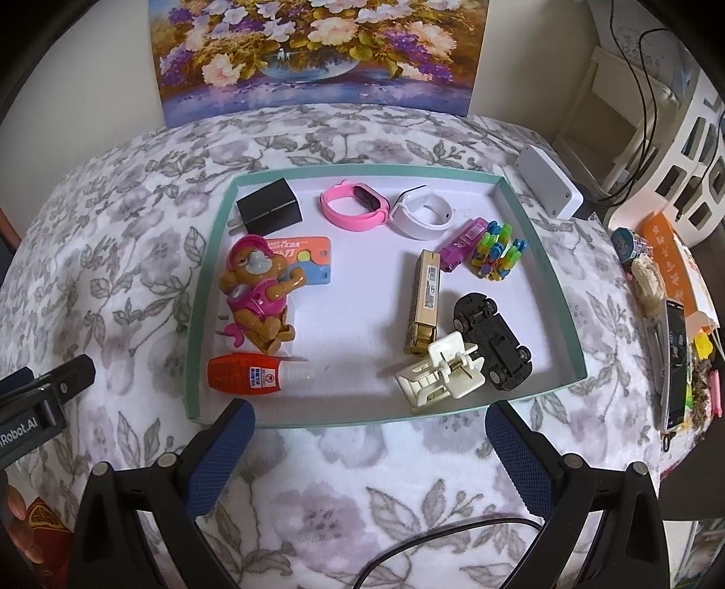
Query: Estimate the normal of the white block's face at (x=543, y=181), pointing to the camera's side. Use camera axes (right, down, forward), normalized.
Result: [-0.97, 0.05, -0.23]
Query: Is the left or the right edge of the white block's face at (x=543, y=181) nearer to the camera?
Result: right
